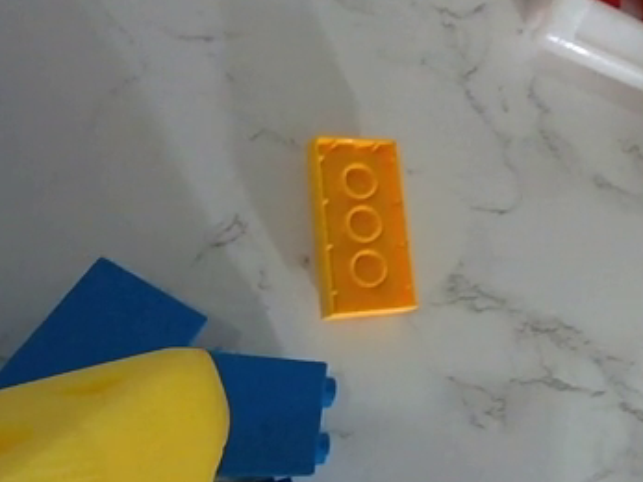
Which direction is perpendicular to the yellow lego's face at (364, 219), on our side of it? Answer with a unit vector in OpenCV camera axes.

(0.24, -0.22, -0.94)

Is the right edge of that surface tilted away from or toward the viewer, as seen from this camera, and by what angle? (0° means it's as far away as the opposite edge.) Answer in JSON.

{"direction": "away", "degrees": 18}

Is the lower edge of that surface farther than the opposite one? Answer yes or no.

No

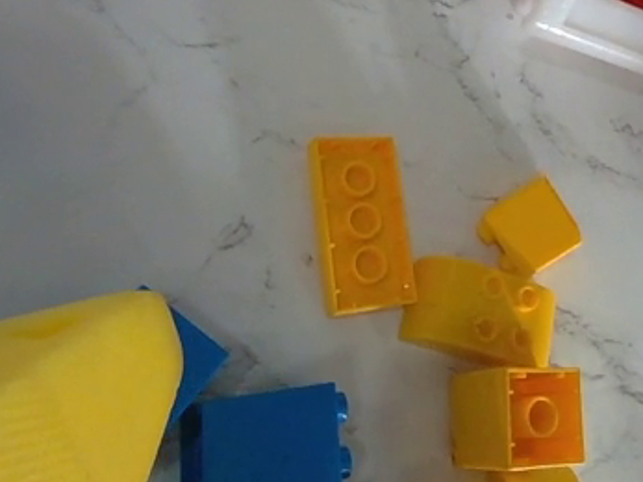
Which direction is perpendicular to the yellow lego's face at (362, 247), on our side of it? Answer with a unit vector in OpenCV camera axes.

(0.18, -0.18, -0.97)

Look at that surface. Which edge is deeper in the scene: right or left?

Right

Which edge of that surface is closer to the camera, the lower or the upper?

Lower

